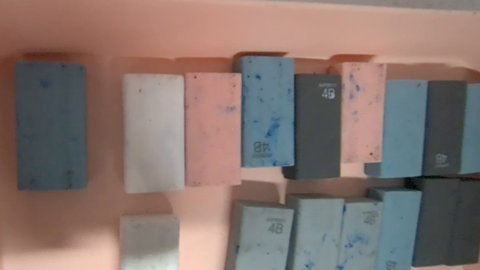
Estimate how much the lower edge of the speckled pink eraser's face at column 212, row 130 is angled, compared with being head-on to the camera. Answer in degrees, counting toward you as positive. -3
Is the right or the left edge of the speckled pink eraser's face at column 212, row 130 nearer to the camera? The left edge
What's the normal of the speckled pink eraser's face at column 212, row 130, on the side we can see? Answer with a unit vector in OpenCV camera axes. x=0.48, y=0.06, z=-0.88
